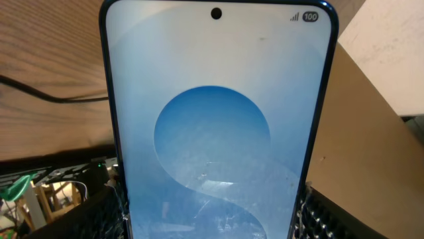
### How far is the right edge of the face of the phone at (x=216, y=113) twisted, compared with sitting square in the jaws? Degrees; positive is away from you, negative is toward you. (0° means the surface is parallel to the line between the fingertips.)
-1

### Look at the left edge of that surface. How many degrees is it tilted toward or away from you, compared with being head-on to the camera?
Away by 1°

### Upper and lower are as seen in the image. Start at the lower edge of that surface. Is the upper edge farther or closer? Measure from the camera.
Closer

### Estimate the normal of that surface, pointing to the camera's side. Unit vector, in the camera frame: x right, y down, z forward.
(-0.03, 0.34, -0.94)

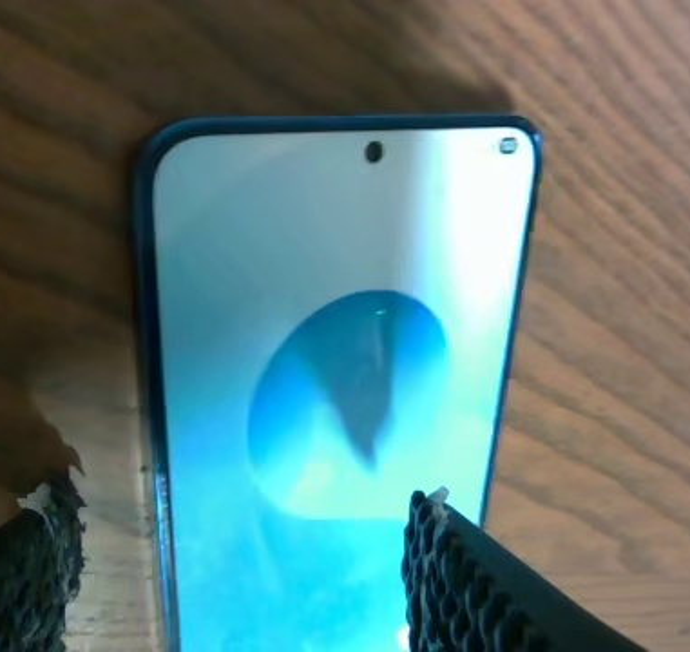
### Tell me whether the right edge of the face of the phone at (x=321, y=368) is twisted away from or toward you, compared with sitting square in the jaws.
Away

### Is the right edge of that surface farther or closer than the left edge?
Farther

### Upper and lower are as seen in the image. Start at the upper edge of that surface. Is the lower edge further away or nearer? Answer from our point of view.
Further away

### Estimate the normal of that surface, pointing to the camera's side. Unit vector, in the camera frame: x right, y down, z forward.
(0.53, 0.31, -0.79)

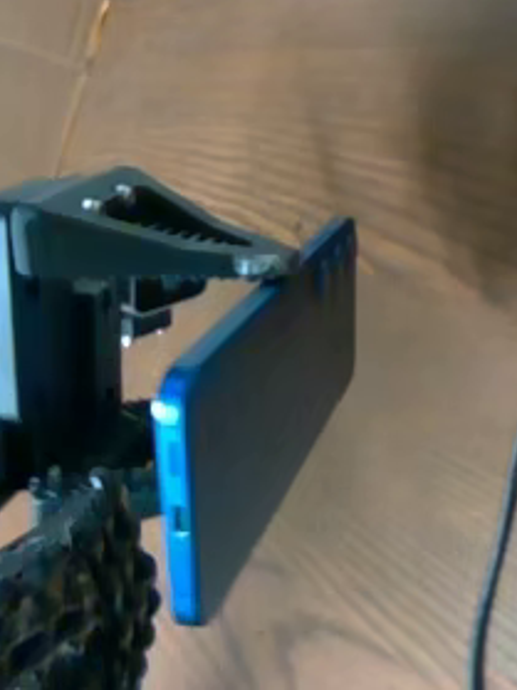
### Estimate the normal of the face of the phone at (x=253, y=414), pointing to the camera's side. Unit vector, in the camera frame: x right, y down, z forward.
(0.93, 0.09, -0.36)

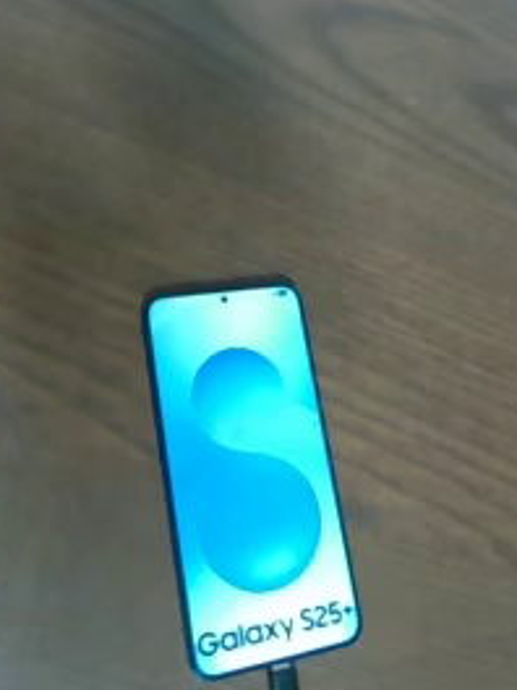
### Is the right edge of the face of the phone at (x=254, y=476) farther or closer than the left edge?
Farther

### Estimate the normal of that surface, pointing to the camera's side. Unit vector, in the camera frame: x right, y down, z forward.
(0.29, -0.20, -0.94)

